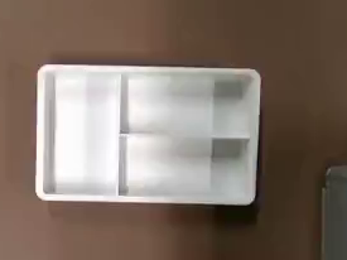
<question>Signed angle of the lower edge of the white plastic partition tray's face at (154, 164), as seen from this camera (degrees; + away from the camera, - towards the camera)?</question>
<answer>-1</answer>
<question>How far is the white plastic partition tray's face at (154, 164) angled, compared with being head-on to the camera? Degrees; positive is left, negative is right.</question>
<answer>-7</answer>
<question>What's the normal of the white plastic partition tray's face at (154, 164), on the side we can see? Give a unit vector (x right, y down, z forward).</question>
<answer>[0.15, -0.08, -0.99]</answer>
